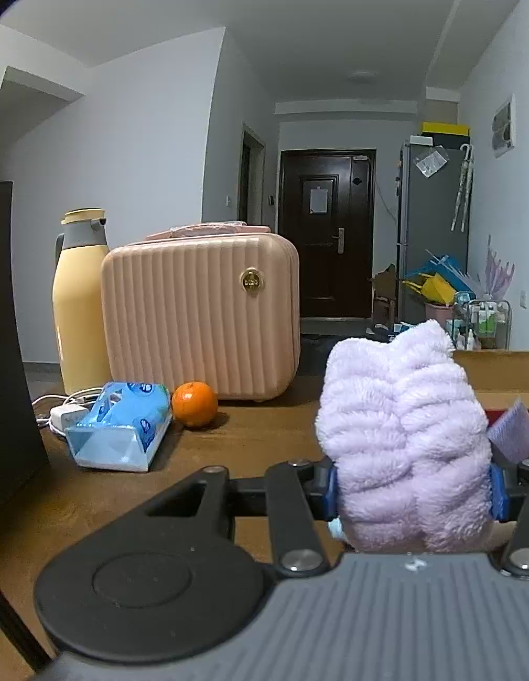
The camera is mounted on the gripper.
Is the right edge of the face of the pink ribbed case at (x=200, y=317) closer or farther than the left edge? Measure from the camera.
closer
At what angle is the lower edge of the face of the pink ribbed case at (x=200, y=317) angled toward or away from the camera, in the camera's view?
away from the camera by 11°
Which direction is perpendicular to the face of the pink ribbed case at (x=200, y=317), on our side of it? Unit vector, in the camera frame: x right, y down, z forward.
[-0.20, 0.24, -0.95]
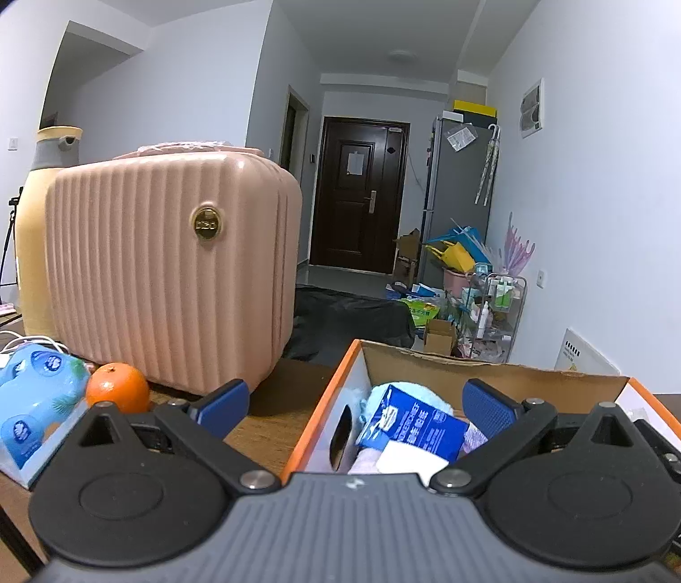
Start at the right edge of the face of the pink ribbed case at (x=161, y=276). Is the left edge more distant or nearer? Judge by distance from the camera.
more distant
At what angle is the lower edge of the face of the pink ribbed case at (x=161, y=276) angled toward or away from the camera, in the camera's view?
away from the camera by 15°
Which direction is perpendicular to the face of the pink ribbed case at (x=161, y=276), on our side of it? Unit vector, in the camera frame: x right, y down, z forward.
[-0.12, 0.25, -0.96]
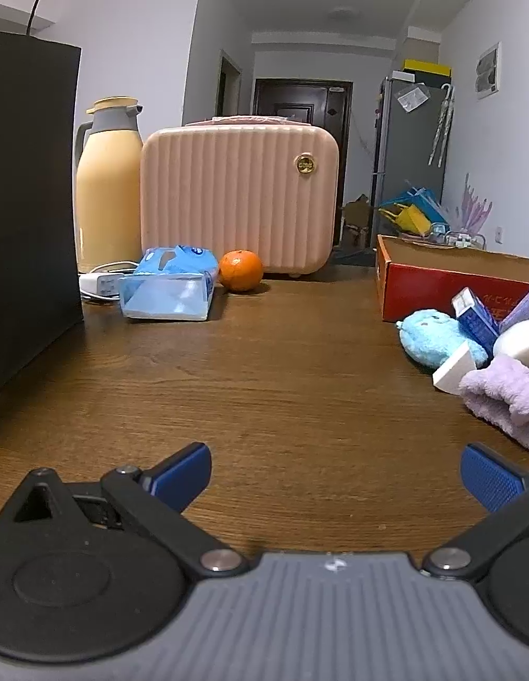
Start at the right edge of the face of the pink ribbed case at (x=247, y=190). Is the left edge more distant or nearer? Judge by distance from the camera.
more distant
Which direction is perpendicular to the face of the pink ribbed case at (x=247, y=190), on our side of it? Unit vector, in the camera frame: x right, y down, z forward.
[-0.11, 0.41, -0.91]
